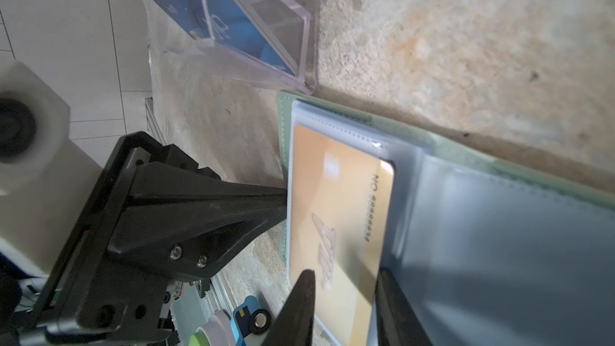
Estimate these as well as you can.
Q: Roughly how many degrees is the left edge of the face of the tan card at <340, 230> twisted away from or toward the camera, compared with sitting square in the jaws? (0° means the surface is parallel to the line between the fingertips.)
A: 45 degrees away
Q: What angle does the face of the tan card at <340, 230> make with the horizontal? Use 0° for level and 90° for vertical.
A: 2 degrees
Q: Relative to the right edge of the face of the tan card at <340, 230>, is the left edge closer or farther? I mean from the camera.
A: farther
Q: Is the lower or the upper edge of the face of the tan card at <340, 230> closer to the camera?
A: upper
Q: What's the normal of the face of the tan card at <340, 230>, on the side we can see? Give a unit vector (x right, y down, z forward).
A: x=-0.79, y=0.20, z=-0.58
